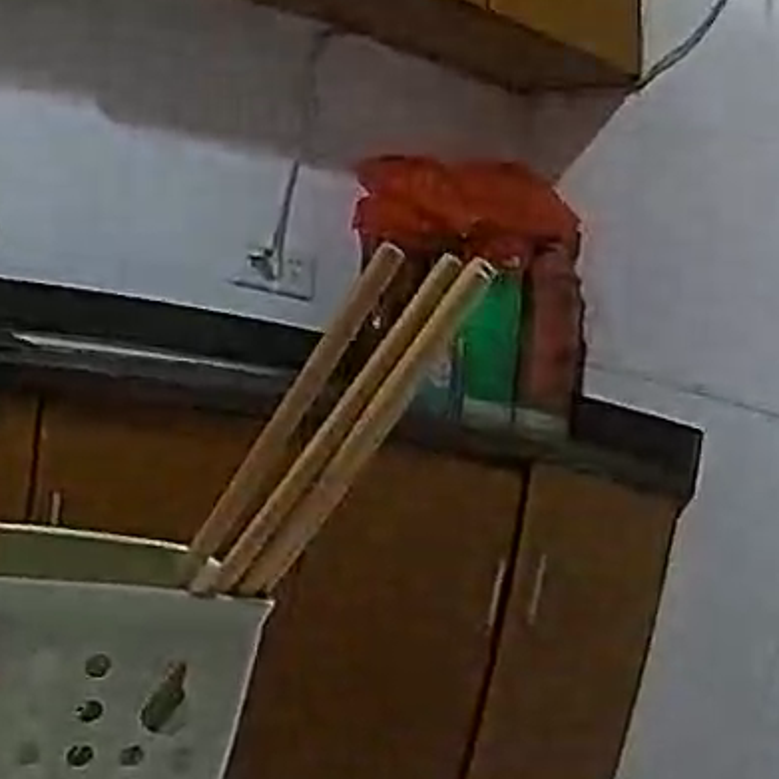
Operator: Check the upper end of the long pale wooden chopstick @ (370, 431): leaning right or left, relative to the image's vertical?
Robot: right
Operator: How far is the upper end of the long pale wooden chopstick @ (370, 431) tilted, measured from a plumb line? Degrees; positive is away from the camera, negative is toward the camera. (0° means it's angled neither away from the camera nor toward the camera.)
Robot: -10
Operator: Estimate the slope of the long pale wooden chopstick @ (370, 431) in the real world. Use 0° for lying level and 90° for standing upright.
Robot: 64°
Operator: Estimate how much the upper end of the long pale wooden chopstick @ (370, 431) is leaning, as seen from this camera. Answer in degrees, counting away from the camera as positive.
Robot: -12
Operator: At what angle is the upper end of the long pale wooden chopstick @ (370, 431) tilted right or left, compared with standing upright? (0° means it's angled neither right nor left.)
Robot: right by 25°
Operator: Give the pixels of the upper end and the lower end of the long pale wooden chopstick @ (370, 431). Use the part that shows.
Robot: (482, 260) and (250, 600)
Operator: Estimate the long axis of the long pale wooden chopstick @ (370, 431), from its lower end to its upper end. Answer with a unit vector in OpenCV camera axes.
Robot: (0.58, -0.80, -0.16)
